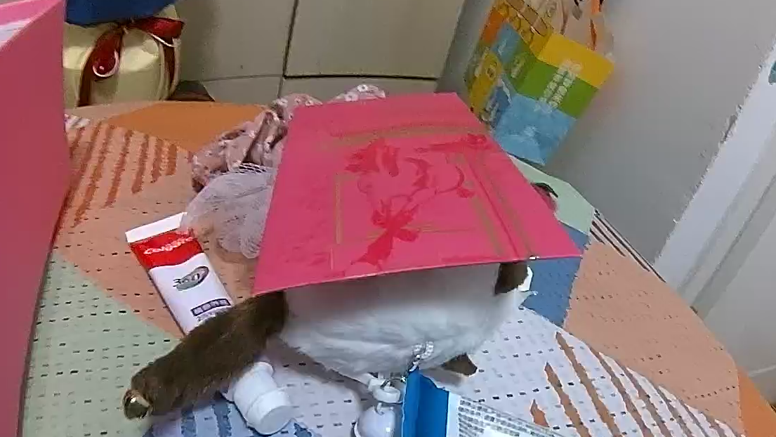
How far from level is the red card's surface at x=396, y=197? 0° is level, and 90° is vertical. 16 deg
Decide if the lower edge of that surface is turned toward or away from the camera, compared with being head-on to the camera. Toward
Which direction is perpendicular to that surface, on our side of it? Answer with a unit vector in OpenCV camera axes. [-0.06, -0.87, -0.49]
